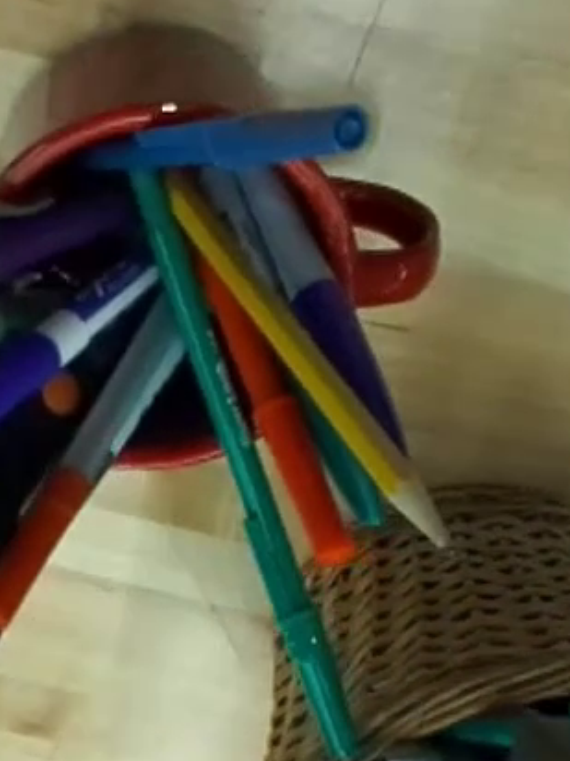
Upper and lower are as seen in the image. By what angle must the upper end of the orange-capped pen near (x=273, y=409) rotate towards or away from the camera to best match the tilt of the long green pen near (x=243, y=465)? turn it 28 degrees towards the camera
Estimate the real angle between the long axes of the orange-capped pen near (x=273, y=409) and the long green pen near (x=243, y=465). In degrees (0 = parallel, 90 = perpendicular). 28 degrees
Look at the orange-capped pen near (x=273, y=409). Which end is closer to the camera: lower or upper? lower
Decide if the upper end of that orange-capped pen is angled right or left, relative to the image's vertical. left
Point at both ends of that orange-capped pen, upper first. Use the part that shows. (x=202, y=252) and (x=343, y=565)
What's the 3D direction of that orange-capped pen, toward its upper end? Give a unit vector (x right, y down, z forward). (-0.38, -0.82, 0.43)
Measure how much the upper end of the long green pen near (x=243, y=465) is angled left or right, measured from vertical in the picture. 19 degrees left
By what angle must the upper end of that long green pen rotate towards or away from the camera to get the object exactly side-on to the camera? turn it 5 degrees away from the camera
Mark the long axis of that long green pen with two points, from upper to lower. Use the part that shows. (x=139, y=168) and (x=346, y=759)
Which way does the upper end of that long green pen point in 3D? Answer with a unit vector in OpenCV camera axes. (-0.34, -0.94, -0.04)
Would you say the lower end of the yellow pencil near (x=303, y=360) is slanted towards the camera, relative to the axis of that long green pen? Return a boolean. true
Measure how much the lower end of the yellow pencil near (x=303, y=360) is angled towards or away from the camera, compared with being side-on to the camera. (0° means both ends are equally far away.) 29 degrees towards
